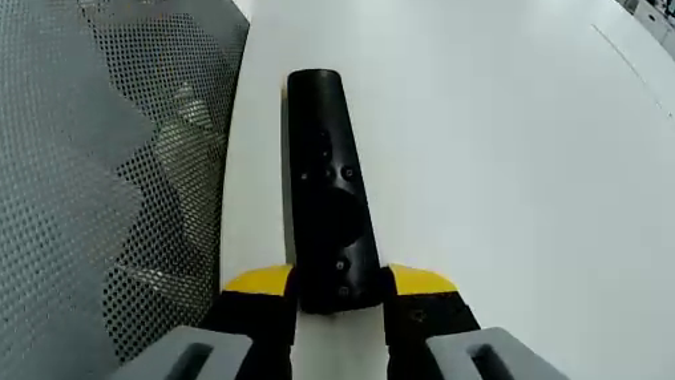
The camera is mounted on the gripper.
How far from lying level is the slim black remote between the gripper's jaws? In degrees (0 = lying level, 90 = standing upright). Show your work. Ends: lower 344,311; upper 314,69
Axis, upper to lower (right, down, forward): [0.12, 0.88, -0.45]
Up: [-0.03, -0.45, -0.89]
Result: 1 deg
